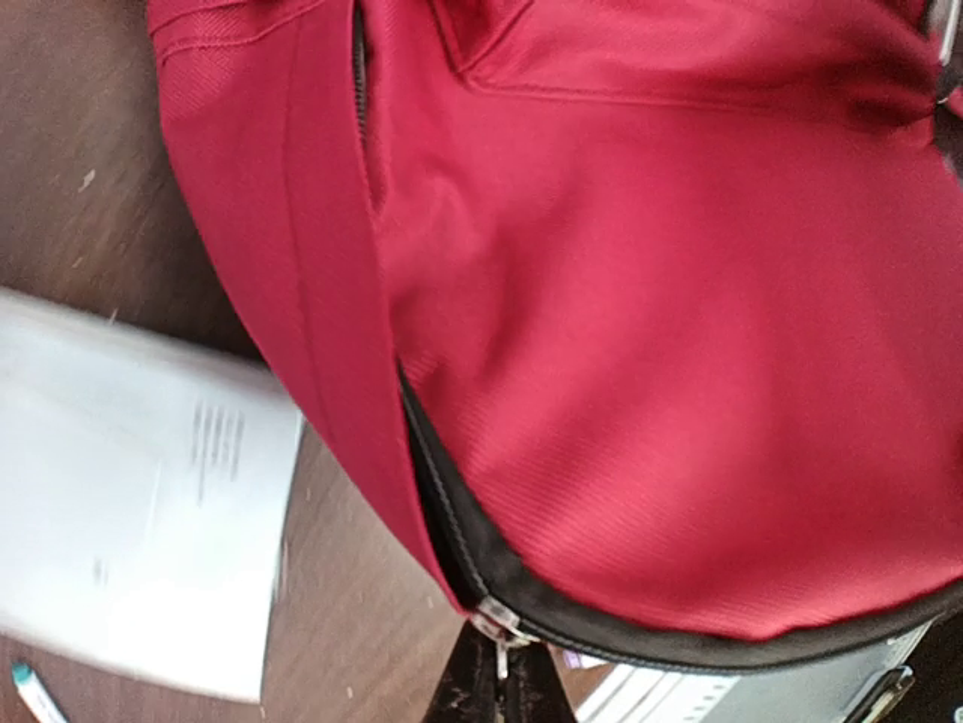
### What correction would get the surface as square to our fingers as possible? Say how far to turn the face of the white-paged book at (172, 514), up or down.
Turn it down by 1°.

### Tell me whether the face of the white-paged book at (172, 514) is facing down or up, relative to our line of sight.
Down.

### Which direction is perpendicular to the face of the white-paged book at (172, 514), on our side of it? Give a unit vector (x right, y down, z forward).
(0.24, 0.35, -0.90)

